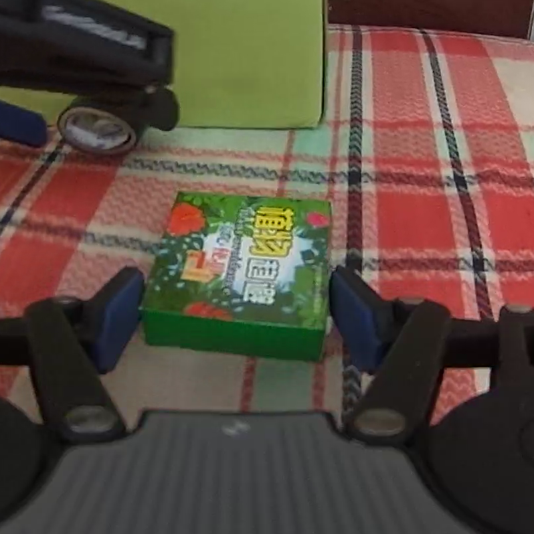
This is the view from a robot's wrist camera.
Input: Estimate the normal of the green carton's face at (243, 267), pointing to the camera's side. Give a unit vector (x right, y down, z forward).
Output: x=0.02, y=-0.58, z=-0.82
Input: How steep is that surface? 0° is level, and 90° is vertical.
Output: 4 degrees
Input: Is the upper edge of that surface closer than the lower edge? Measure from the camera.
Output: no
